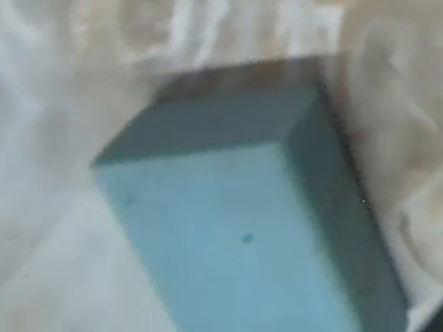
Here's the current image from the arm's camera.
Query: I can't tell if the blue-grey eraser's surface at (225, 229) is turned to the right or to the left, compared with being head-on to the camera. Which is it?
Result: to the left
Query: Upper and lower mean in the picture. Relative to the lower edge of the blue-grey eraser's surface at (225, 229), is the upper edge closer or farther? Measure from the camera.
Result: closer
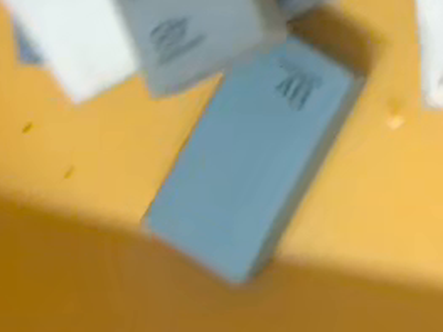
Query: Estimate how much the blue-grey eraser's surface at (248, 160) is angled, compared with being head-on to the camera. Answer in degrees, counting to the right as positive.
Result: -24
